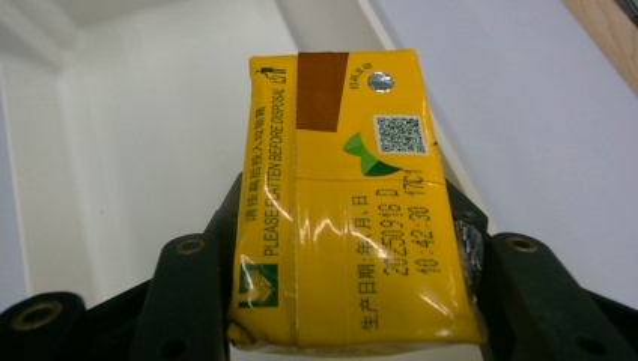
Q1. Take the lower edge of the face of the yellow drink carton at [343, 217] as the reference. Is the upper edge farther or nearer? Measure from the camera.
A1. Farther.

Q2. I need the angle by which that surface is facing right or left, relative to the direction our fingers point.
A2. Left by 3 deg.

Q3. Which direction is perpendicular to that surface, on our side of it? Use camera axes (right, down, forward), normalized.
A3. x=-0.03, y=-0.39, z=-0.92

